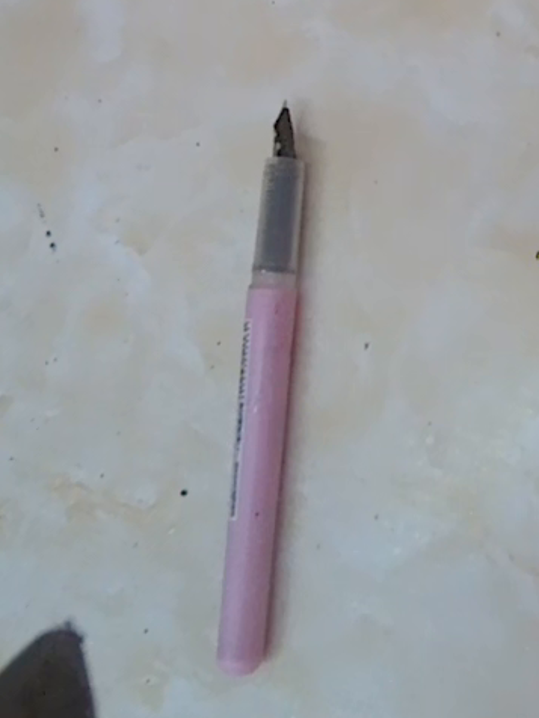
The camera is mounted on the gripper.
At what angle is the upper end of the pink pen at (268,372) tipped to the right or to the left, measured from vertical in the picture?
to the right by 5°
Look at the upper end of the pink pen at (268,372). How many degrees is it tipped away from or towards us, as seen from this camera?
away from us by 2°
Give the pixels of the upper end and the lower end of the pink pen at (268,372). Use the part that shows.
(292,105) and (240,674)
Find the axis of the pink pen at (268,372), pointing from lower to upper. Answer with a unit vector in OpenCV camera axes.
[0.07, -1.00, 0.05]
